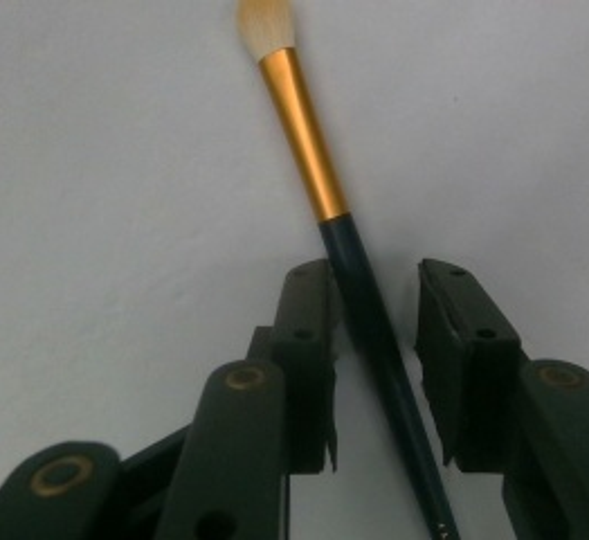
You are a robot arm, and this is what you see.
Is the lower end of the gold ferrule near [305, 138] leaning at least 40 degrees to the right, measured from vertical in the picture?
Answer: No
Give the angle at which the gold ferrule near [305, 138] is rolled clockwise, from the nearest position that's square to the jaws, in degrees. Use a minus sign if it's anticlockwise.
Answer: -21
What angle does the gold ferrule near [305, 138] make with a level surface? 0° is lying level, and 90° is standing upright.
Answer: 0 degrees
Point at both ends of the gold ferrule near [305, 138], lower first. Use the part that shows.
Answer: [334, 217] and [274, 52]
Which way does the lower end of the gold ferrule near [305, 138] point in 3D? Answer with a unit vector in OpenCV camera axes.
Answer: (0.35, 0.93, 0.08)
